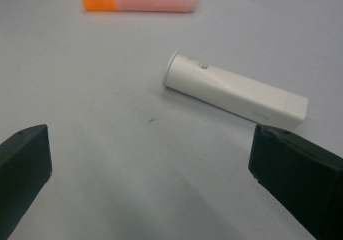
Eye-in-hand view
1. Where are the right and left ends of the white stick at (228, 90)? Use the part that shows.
(305, 118) and (166, 68)
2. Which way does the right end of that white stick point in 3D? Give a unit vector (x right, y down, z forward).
x=0.92, y=0.39, z=-0.08
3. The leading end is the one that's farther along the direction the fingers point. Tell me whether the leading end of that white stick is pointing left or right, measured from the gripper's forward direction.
Left.
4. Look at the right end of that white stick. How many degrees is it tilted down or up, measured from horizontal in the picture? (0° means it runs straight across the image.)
Down by 20°.
